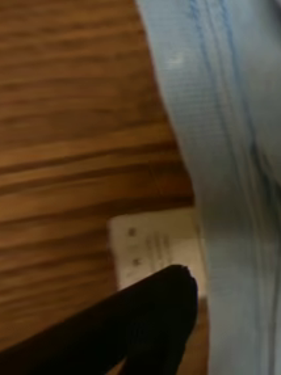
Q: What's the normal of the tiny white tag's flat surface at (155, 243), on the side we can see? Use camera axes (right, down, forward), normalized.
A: [-0.41, 0.14, -0.90]
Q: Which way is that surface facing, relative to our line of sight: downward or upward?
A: down
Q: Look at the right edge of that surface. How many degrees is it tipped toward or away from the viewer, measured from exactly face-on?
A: toward by 23 degrees
